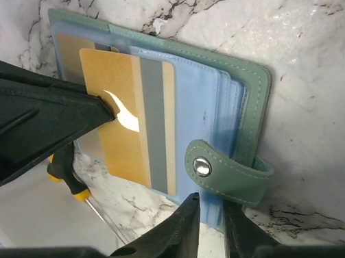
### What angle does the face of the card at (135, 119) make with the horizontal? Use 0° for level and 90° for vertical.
10°

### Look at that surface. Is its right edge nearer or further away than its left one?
nearer

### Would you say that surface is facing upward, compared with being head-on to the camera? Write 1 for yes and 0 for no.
0

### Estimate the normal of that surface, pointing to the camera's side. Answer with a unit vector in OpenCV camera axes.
(-0.56, 0.40, -0.72)

